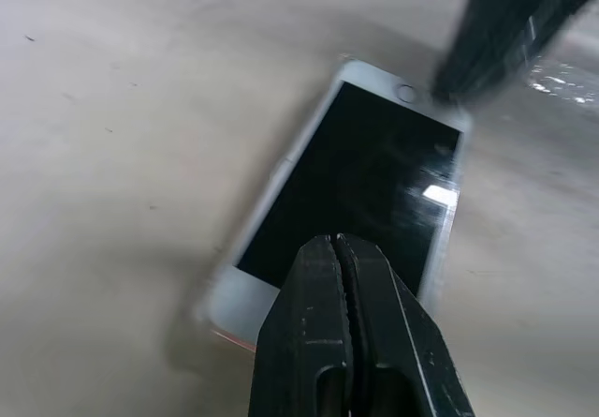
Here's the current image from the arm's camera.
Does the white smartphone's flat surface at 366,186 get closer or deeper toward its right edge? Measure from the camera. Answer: deeper
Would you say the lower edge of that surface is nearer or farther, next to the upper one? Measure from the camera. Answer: nearer
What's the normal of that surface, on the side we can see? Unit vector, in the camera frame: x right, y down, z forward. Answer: x=0.17, y=-0.51, z=-0.84
